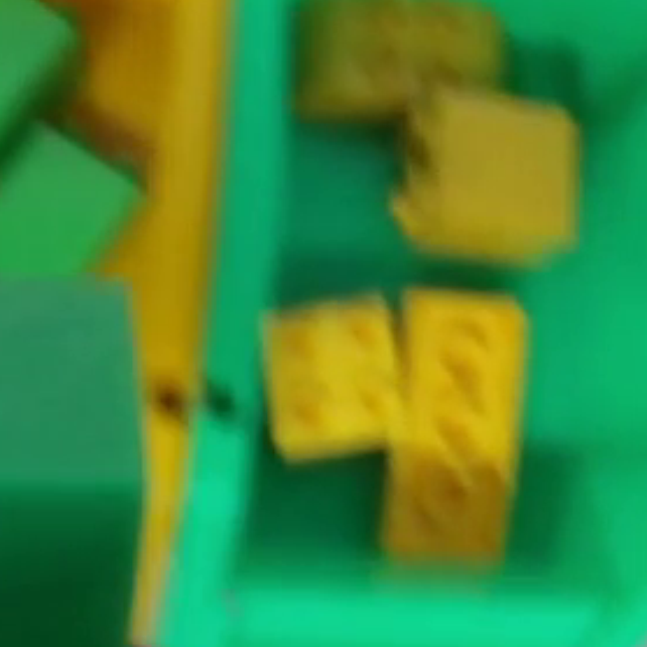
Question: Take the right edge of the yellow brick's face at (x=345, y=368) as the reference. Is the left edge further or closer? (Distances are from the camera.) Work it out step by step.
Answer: Normal (right, down, forward): x=0.17, y=-0.11, z=-0.98
Result: closer

